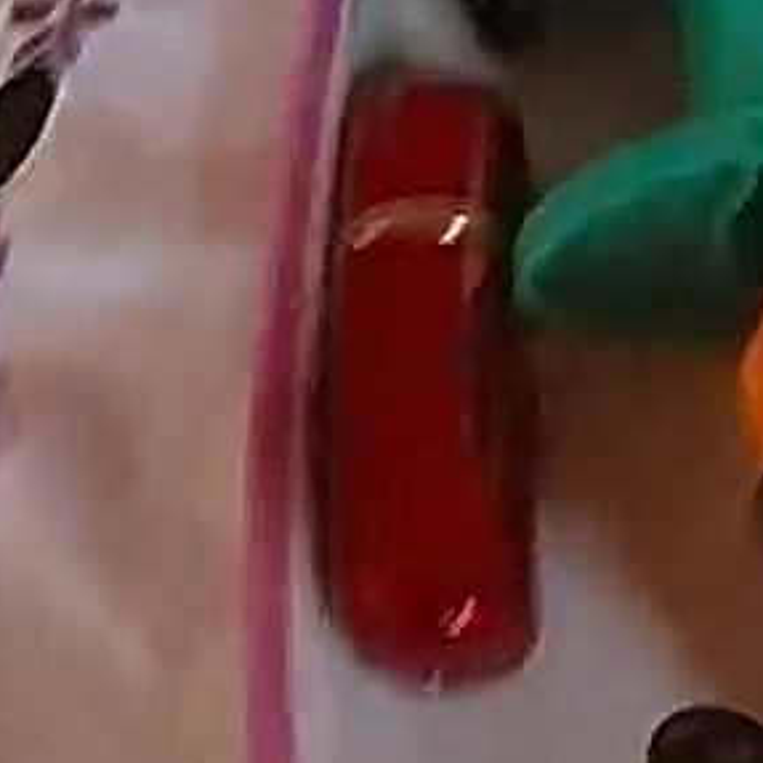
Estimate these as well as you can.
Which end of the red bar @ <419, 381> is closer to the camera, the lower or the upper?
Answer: lower
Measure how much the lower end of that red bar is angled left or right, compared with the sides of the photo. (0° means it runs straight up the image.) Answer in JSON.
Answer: {"direction": "right", "degrees": 2}
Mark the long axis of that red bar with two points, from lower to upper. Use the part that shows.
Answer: <445, 687> and <419, 75>
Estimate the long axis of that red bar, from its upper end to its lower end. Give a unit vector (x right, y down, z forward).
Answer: (0.01, 0.91, -0.42)
